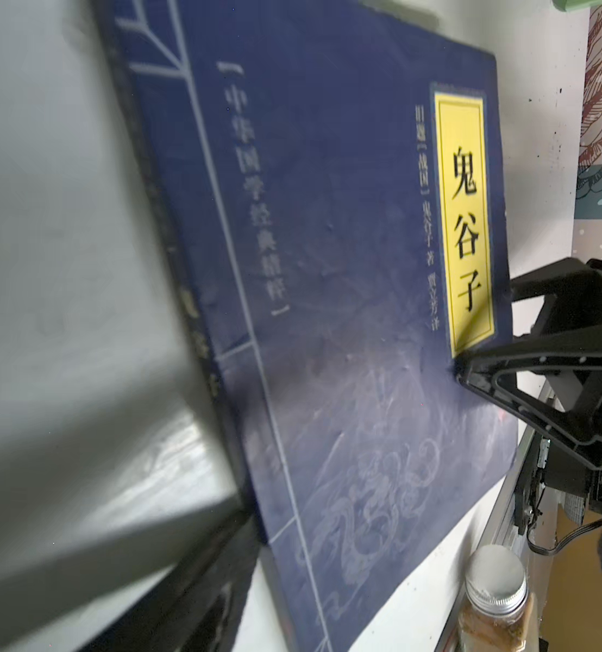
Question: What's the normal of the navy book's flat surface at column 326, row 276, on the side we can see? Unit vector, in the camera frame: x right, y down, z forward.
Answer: [0.57, 0.17, -0.81]

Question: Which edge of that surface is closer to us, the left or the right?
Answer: left

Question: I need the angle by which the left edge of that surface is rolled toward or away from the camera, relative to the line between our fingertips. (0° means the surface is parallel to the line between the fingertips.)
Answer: 52 degrees toward

